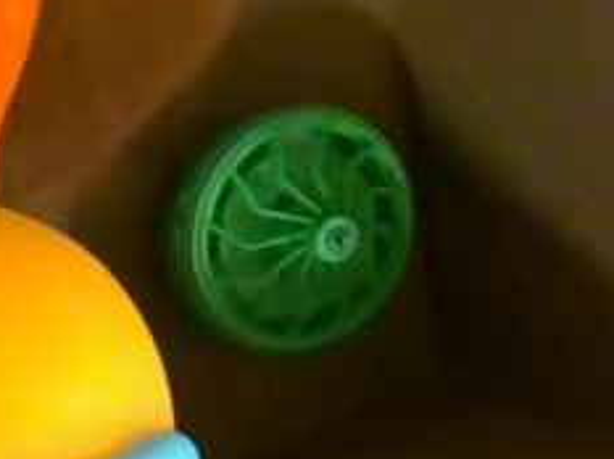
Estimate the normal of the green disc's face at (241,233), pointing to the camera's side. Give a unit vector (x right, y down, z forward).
[0.50, 0.07, -0.86]
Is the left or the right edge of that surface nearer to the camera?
left
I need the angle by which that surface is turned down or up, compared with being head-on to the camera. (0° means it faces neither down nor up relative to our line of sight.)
down by 4°
